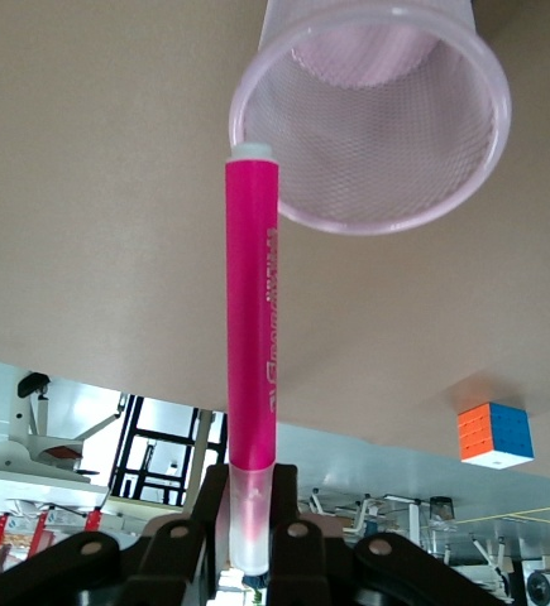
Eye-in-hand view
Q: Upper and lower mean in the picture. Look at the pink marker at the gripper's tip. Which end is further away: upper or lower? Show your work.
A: Ends: lower (249, 575); upper (251, 143)
Axis, upper to lower (right, down, forward): (-0.02, 0.98, 0.22)
Result: Lower
